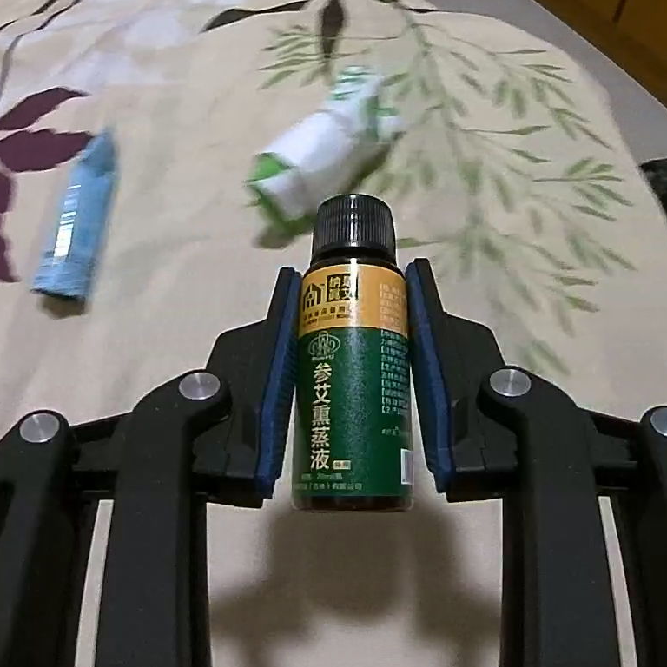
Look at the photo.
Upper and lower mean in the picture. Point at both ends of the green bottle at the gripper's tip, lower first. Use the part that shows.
column 349, row 511 and column 358, row 193
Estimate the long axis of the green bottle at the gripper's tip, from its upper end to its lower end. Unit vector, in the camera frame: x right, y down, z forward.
(-0.04, 0.95, -0.31)
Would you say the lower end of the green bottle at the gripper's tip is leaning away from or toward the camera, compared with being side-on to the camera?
toward
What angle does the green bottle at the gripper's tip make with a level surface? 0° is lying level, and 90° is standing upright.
9°
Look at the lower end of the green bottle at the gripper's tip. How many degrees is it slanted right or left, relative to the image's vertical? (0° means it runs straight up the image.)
2° left
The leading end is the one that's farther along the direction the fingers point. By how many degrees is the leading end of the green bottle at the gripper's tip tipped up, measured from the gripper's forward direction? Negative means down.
37
